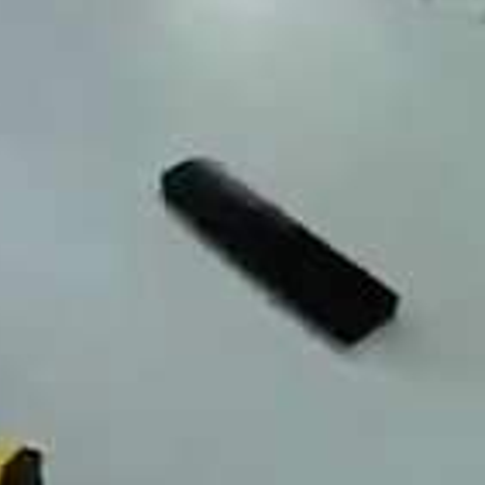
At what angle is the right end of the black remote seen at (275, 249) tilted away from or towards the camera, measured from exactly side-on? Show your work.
Ends: right (382, 330); left (170, 163)
Axis, left to right (right, down, forward): [0.62, 0.51, -0.60]
Result: Towards by 36 deg.
